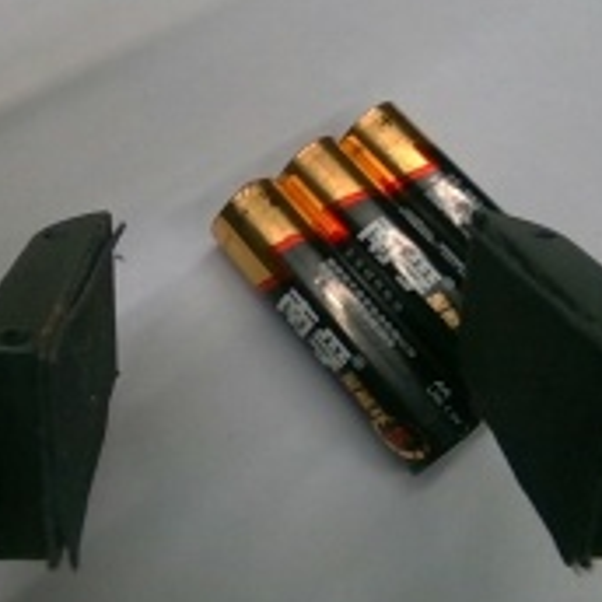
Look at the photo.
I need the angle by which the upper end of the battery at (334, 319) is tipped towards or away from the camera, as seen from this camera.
9° away
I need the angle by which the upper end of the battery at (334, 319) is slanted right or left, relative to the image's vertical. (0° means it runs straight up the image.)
38° left
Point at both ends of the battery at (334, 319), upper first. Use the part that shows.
(235, 193) and (440, 455)
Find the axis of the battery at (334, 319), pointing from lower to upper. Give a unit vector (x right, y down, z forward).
[-0.60, -0.78, 0.20]
